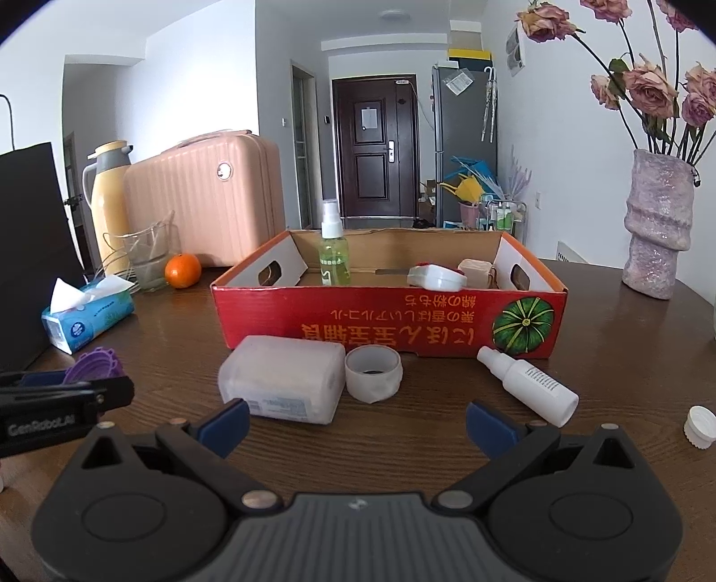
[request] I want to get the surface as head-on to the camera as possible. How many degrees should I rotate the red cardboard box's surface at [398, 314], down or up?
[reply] turn it up by 30 deg
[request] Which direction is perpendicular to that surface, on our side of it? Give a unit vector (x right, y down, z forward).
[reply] [-0.13, 0.44, -0.89]
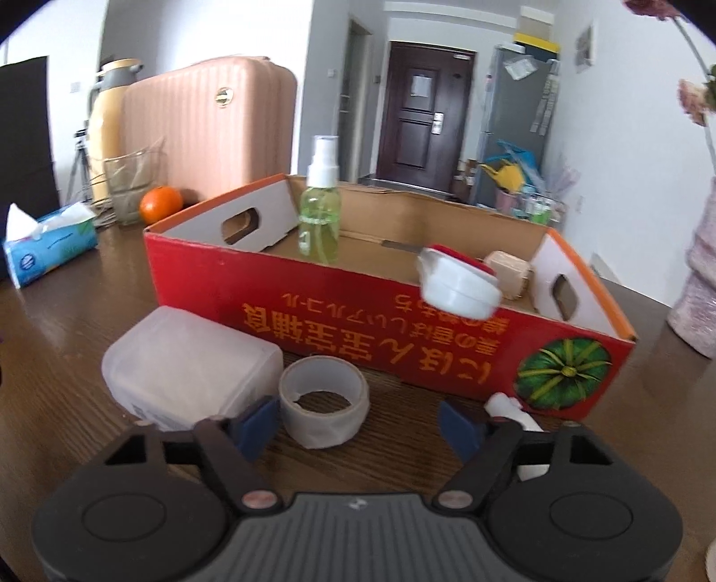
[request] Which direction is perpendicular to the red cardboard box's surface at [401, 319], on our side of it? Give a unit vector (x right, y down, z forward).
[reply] [-0.27, 0.49, -0.83]
